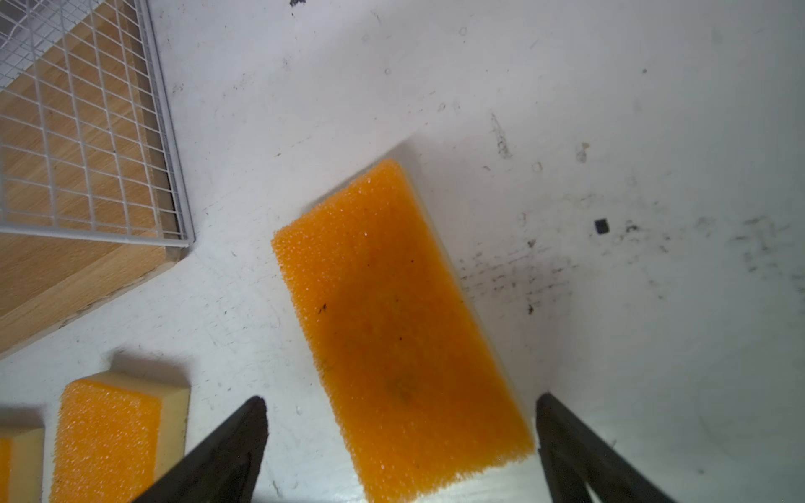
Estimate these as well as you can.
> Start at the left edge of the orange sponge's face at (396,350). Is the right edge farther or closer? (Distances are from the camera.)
Closer
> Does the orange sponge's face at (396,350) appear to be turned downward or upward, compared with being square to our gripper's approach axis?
Upward
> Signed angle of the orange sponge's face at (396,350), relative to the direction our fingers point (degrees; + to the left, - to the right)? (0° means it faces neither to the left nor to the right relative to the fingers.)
18
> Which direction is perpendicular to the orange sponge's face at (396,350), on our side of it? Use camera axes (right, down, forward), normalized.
[-0.24, -0.11, -0.96]
